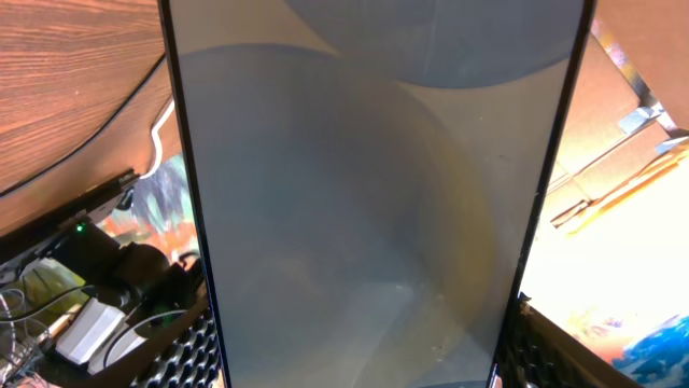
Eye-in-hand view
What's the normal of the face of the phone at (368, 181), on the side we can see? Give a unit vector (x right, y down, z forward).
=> (-0.03, 0.38, -0.92)
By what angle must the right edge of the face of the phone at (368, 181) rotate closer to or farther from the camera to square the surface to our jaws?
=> Turn it farther from the camera by 1 degree
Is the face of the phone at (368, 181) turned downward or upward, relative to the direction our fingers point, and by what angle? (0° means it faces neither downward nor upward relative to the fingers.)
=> Up by 4 degrees
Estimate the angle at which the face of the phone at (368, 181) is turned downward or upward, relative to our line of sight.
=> Down by 20 degrees
